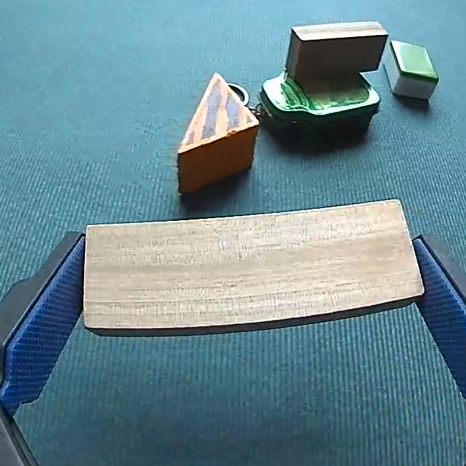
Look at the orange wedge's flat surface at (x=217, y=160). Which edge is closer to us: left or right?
the left edge
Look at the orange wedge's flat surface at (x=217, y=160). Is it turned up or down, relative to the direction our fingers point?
down
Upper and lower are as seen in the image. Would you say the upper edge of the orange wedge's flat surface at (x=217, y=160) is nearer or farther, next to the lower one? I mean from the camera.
nearer
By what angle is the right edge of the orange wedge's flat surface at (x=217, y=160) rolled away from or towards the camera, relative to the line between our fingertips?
away from the camera by 32°
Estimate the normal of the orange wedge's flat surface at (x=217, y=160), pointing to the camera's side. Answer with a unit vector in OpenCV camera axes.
[0.51, 0.75, -0.42]
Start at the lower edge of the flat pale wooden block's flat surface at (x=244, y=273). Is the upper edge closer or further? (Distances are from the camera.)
further
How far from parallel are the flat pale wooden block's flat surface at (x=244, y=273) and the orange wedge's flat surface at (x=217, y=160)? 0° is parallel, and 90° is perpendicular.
84°
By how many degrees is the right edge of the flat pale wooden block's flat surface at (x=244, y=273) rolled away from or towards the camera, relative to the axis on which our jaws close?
away from the camera by 1°
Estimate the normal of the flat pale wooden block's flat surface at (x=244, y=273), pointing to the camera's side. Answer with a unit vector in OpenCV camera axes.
[0.00, -0.38, -0.93]
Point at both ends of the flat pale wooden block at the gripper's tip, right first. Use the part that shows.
(x=418, y=243) and (x=80, y=283)
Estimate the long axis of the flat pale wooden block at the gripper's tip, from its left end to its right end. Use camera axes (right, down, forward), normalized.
[0.99, -0.11, 0.05]
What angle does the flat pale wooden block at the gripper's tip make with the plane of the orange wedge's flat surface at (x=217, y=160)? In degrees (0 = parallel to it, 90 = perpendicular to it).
24°
